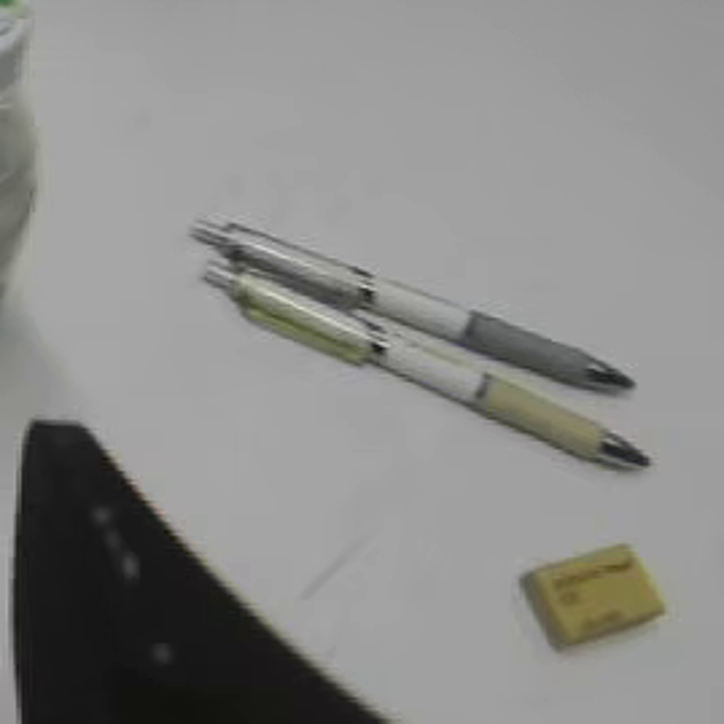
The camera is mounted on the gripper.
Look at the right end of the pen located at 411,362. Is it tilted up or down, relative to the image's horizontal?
Down.
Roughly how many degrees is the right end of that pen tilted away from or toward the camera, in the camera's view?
Away by 7°.
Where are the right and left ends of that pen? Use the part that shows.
649,463 and 204,274
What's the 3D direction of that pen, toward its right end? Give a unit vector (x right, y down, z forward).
[0.91, 0.39, 0.10]
